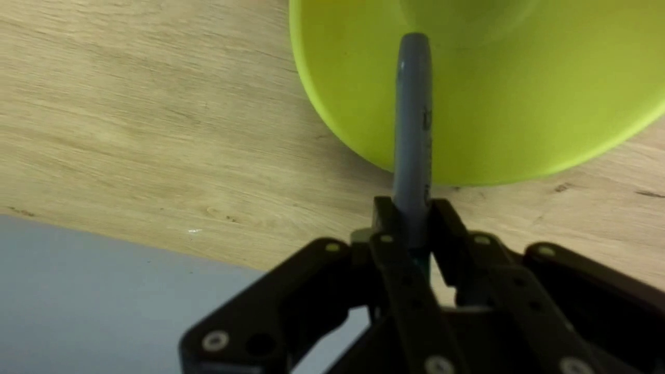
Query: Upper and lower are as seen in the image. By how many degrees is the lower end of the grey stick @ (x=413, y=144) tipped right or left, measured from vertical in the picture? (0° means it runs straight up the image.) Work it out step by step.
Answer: Ends: lower (x=413, y=249); upper (x=414, y=33)
Result: 0°
